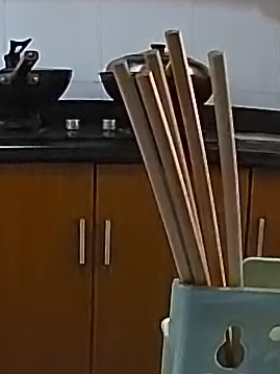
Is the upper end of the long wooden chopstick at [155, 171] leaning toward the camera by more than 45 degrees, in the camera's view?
nope
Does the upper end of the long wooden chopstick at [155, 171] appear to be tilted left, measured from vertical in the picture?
yep
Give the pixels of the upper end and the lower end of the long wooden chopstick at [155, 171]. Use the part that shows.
[118, 60] and [187, 283]
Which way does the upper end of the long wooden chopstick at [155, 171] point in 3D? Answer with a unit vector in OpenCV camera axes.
x=-0.26, y=-0.84, z=-0.47
